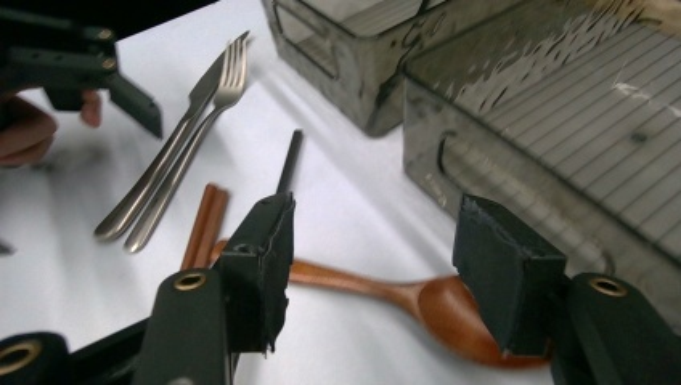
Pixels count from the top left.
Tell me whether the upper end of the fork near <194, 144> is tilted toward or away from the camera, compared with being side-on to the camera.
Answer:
away from the camera
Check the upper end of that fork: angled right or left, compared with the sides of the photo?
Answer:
right
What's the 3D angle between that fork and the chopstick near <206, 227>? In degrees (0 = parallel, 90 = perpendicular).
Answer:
10 deg
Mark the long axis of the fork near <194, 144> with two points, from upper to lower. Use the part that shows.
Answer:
<255, 43> and <131, 251>
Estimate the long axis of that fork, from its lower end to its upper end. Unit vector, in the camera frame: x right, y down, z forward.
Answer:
x=0.23, y=-0.82, z=0.53
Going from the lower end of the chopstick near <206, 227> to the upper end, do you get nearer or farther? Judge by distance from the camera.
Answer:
farther
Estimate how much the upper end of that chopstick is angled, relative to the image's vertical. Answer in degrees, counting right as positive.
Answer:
17
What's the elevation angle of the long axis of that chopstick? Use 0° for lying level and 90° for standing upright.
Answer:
0 deg
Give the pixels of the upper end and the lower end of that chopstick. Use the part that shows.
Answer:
<219, 185> and <192, 271>
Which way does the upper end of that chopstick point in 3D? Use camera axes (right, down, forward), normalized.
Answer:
x=0.05, y=-0.81, z=0.58
